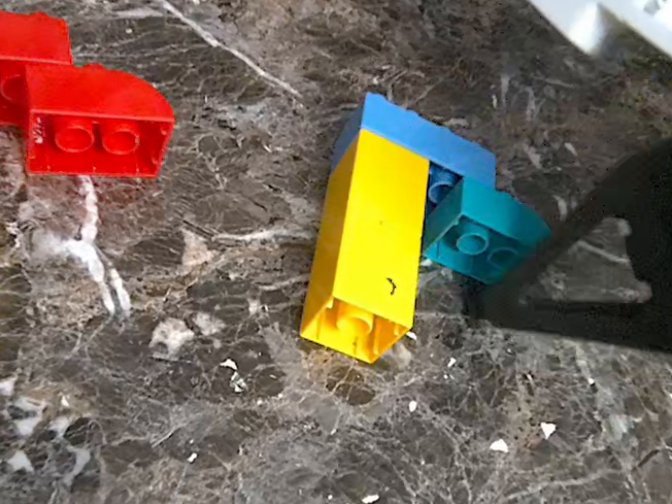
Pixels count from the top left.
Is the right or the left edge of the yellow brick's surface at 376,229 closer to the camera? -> The left edge
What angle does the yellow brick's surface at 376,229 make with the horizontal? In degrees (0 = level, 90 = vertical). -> 1°
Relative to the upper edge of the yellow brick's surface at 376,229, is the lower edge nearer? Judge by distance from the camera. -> Yes
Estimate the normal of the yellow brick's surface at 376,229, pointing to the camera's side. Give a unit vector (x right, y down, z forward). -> (0.42, -0.51, -0.75)
